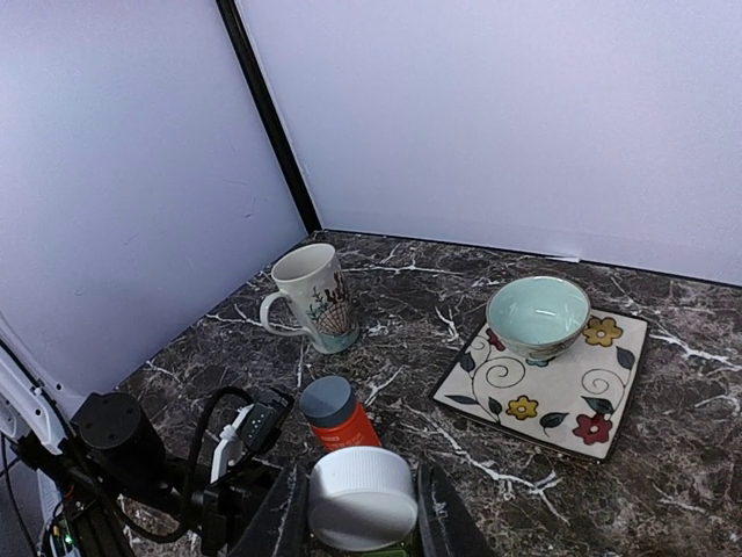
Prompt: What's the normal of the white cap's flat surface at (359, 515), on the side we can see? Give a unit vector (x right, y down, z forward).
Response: (0.06, 0.26, -0.96)

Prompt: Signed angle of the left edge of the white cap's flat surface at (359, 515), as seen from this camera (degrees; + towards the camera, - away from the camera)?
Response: 3

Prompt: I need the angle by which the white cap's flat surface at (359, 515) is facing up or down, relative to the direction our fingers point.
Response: 10 degrees up

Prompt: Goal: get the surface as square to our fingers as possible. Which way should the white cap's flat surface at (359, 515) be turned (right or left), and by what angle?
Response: turn it 2 degrees left

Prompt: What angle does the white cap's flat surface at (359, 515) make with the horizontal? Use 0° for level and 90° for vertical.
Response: 75 degrees

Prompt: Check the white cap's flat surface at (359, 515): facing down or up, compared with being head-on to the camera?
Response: down

